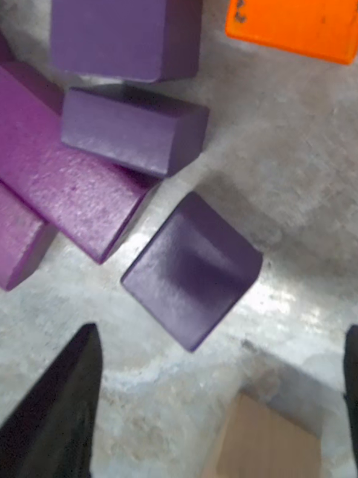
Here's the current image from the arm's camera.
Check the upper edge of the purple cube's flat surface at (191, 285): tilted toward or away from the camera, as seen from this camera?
Toward.
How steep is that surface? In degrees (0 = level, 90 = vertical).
0 degrees.
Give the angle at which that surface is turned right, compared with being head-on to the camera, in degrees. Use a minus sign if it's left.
-19
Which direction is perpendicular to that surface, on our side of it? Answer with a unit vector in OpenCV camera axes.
x=-0.32, y=0.39, z=-0.86
